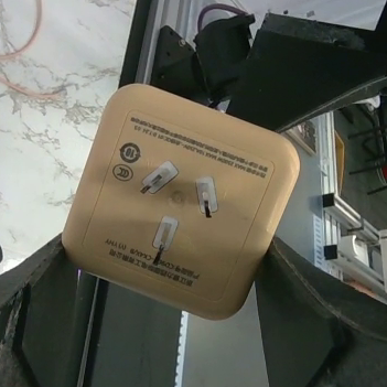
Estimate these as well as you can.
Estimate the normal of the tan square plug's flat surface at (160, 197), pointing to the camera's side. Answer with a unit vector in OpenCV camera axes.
(-0.01, 0.11, -0.99)
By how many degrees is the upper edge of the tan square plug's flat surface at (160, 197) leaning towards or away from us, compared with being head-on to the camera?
7 degrees towards
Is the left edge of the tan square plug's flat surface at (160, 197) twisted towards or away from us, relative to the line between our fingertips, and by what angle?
4 degrees away
